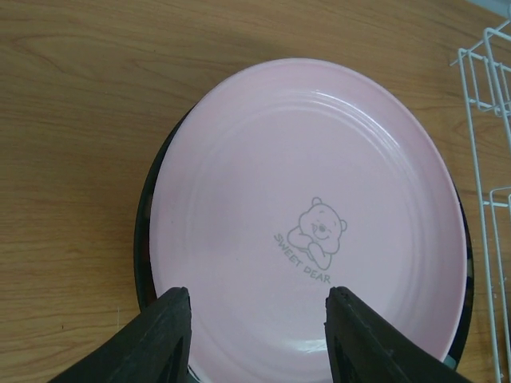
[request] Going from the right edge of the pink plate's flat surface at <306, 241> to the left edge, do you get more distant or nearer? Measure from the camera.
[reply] Nearer.
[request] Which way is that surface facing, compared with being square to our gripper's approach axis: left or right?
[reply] Right.
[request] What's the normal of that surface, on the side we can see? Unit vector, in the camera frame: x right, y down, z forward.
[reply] x=0.39, y=-0.19, z=-0.90
